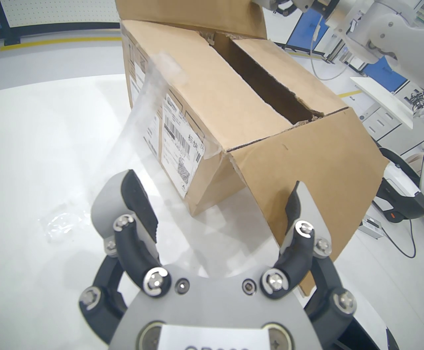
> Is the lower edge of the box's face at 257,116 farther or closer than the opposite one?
closer
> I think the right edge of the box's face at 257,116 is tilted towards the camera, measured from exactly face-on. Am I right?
no
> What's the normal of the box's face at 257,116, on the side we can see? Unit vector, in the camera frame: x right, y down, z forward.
x=0.30, y=-0.50, z=-0.81
